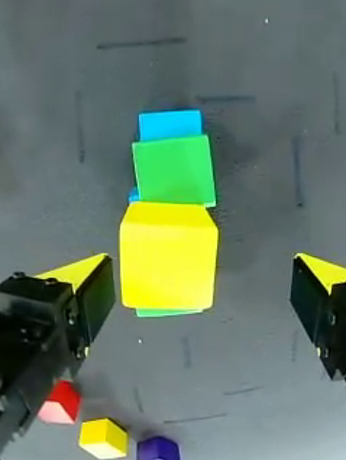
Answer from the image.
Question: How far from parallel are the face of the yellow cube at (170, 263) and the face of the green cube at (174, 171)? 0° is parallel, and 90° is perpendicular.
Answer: 2°

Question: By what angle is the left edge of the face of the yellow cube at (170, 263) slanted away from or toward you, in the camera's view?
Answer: 0°

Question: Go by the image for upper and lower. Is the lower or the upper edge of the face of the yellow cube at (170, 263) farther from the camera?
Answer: the lower edge

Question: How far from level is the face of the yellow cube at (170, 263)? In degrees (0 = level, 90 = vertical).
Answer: 1°

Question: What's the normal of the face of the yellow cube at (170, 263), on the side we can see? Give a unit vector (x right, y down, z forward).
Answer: x=0.01, y=0.33, z=-0.94

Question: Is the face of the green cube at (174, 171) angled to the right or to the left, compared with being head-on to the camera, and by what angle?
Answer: to the right by 3°

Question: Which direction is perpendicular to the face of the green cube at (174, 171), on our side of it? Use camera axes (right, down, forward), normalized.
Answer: x=0.05, y=0.32, z=-0.95

